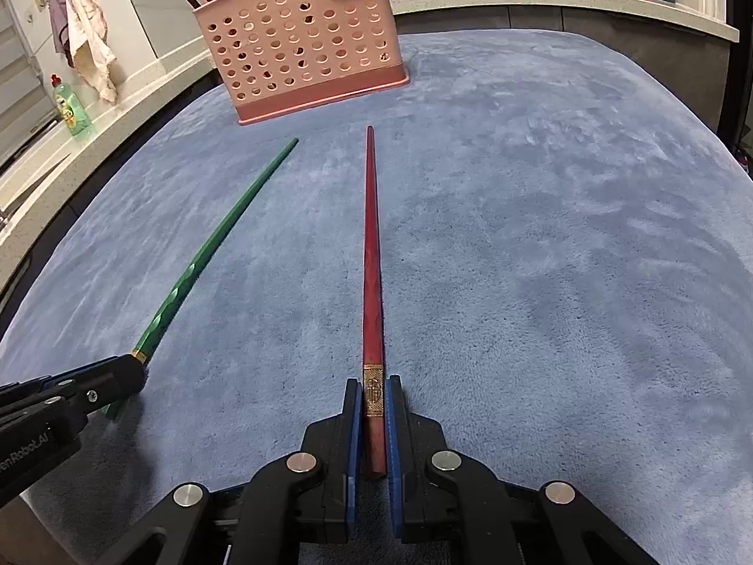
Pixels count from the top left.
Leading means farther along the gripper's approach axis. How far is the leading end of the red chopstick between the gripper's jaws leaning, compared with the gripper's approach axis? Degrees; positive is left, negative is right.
1
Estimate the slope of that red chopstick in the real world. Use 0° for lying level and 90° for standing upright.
1 deg
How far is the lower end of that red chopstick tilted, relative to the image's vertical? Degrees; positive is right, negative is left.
1
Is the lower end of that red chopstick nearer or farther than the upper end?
nearer
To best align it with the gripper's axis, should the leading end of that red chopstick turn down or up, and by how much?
turn it down by 36 deg
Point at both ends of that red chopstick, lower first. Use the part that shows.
[375, 477] and [370, 126]
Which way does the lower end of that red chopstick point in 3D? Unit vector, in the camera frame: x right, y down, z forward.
(0.02, 0.74, -0.67)
